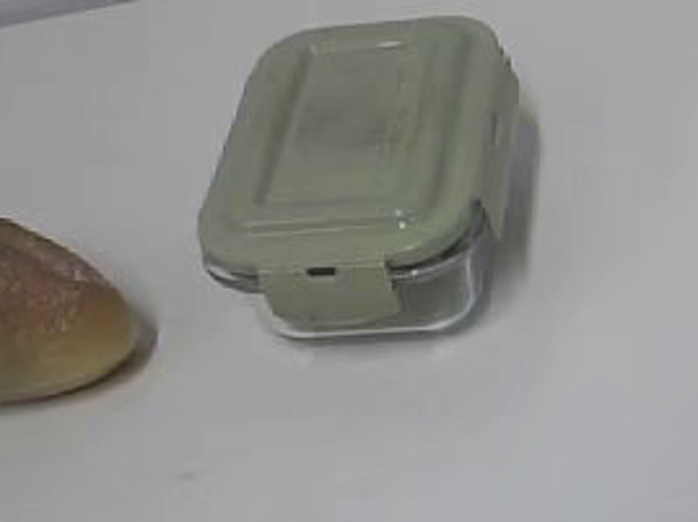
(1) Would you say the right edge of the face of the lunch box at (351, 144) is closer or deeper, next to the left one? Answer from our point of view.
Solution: Closer
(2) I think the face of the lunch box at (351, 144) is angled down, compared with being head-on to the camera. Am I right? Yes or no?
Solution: No
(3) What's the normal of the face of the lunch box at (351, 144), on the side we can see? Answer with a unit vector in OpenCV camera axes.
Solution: [-0.26, -0.73, -0.64]
